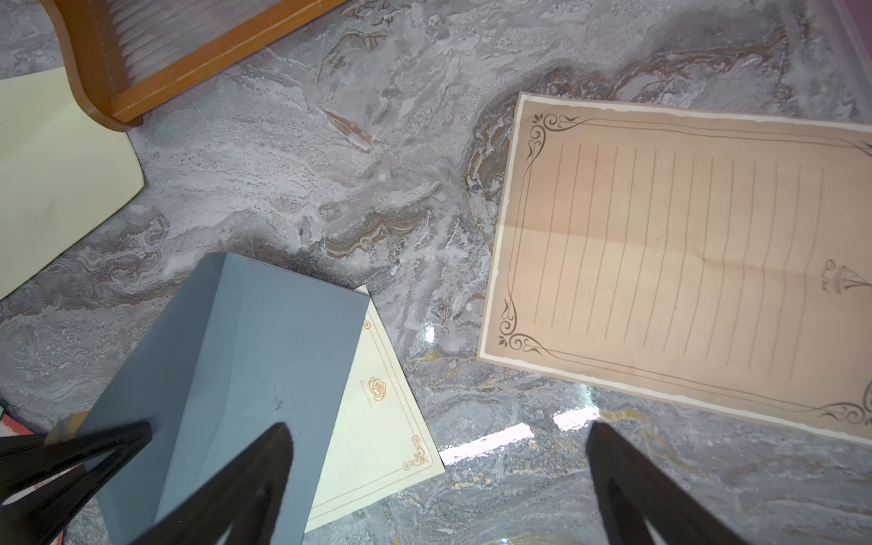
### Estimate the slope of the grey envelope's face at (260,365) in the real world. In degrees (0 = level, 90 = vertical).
3 degrees

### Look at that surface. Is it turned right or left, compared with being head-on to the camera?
left

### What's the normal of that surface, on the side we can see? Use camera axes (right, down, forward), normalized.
x=-0.11, y=0.00, z=-0.99

